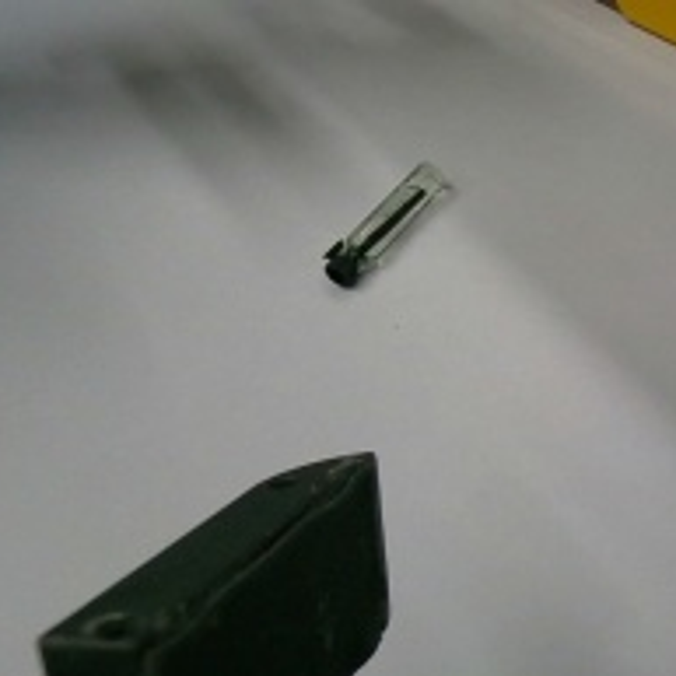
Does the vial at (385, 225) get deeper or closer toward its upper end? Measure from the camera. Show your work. Ends: upper (436, 170); lower (333, 281)
Axis, lower to upper (right, down, forward): (0.56, -0.70, 0.45)
Result: Deeper.
